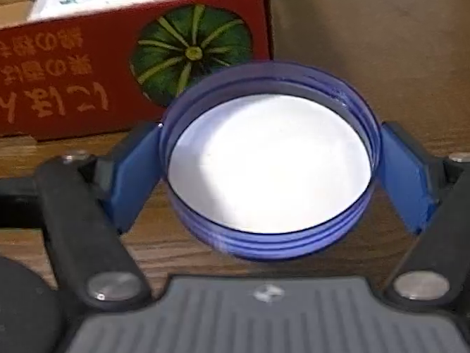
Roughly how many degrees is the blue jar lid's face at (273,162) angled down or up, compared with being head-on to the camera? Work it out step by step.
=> Normal (right, down, forward): x=-0.02, y=-0.57, z=-0.82
Result: Up by 36°
